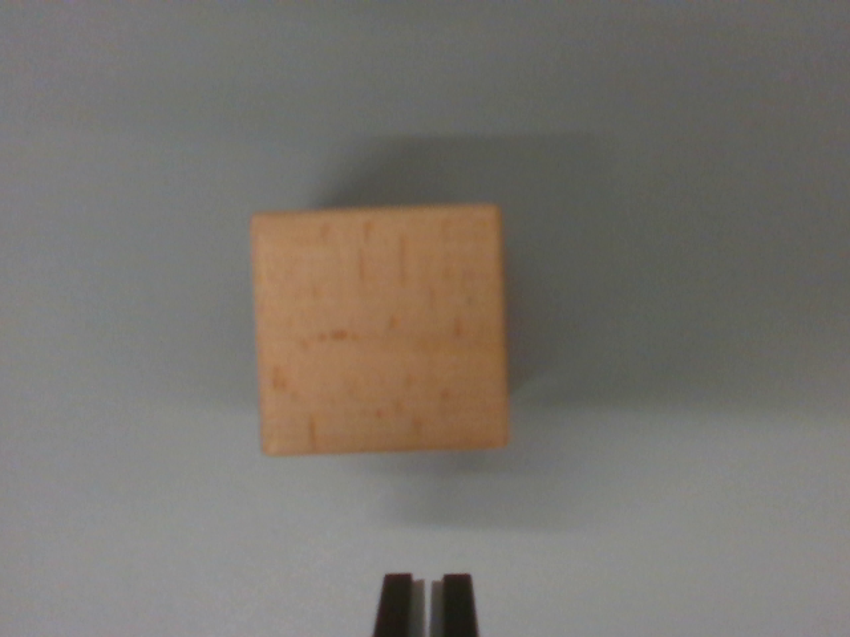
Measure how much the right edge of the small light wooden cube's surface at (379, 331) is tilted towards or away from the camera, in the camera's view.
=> Towards the camera by 4°
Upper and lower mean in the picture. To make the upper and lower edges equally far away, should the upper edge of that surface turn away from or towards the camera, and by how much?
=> Turn it away from the camera by 3°
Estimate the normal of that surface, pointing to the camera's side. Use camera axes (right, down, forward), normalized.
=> x=0.00, y=0.04, z=-1.00
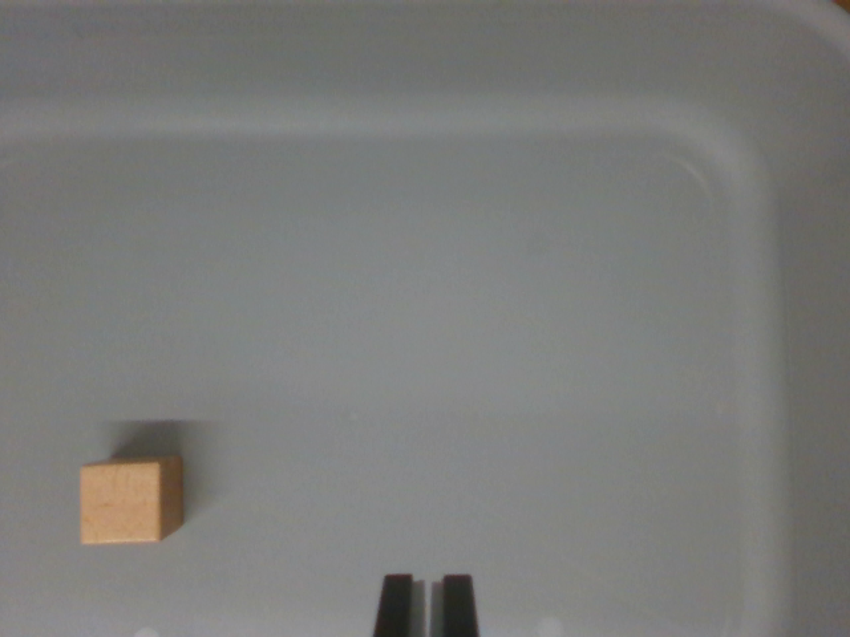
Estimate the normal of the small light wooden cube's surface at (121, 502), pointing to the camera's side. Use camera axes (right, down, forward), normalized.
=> x=0.01, y=-0.08, z=-1.00
